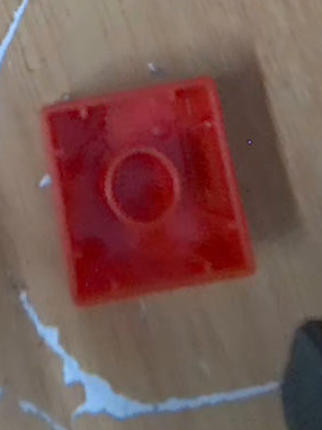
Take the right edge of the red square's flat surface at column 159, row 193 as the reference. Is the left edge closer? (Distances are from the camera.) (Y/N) Y
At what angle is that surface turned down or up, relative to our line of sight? 4 degrees down
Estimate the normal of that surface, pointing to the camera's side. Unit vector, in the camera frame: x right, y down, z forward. [0.16, 0.10, -0.98]
